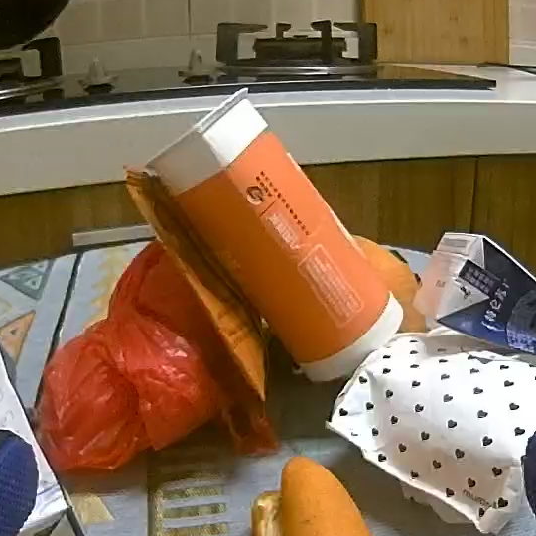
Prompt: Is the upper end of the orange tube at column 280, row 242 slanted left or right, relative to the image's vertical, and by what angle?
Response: Left by 38°.

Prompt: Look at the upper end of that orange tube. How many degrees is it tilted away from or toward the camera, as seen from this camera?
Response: Toward by 21°.

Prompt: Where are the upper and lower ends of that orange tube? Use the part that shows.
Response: column 189, row 128 and column 371, row 357

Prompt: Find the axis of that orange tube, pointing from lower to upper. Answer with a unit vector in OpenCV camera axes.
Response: [-0.59, -0.72, -0.35]

